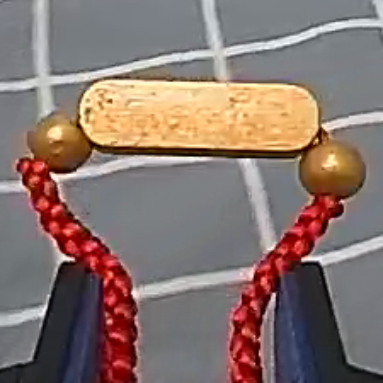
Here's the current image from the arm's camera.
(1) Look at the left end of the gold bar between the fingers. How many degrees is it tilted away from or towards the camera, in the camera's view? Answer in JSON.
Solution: {"direction": "towards", "degrees": 2}
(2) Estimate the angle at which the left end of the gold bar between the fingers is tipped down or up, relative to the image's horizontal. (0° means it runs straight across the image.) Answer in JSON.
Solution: {"direction": "up", "degrees": 1}
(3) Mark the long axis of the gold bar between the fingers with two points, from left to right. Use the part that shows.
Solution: (78, 114) and (321, 119)
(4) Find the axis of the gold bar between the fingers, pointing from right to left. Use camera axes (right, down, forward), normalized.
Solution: [-1.00, -0.02, -0.02]
